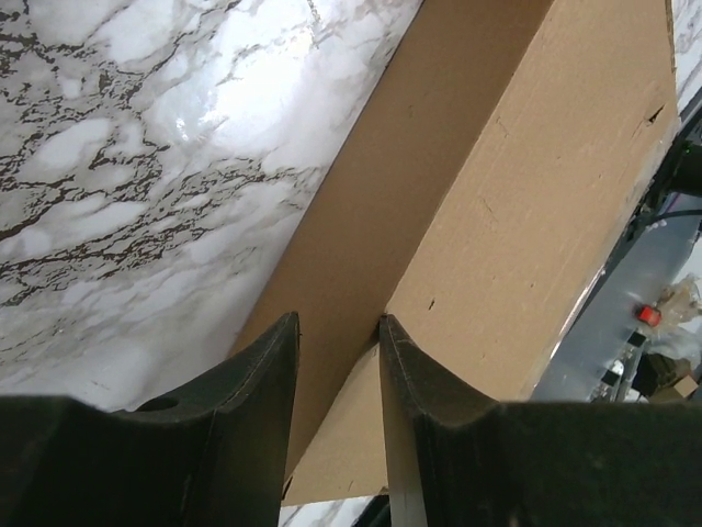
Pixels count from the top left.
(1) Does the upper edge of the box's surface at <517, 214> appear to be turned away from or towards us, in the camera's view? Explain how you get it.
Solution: Normal (right, down, forward): (0.63, 0.36, -0.68)
Result: towards us
